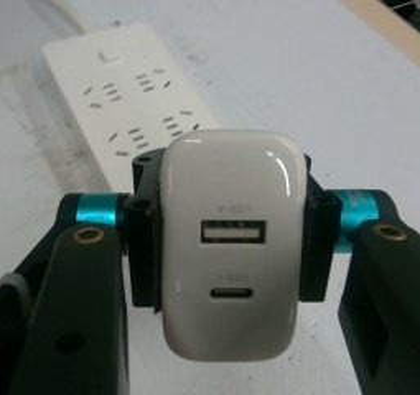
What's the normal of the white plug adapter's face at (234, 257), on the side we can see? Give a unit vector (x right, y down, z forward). [0.04, 0.15, -0.99]
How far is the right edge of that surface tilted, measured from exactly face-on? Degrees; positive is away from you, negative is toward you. 6
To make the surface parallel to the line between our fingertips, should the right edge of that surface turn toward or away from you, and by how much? turn it 1° away from me
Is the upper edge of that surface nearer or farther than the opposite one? nearer
